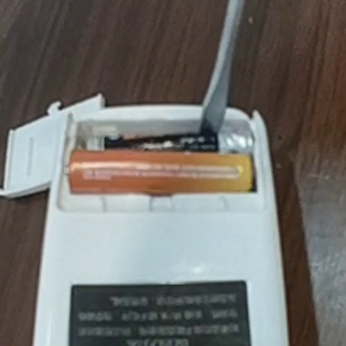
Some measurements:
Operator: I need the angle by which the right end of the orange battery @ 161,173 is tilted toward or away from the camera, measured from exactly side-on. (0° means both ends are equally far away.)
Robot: 2° away from the camera.
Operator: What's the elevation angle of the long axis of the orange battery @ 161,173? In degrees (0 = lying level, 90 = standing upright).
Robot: 30°.
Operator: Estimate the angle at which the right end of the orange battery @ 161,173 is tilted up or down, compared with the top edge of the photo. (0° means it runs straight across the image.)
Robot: 0°.
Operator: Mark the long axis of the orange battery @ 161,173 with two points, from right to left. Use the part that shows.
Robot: 253,173 and 69,173
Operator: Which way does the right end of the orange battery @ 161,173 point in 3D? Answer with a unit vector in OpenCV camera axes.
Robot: x=1.00, y=0.00, z=0.05
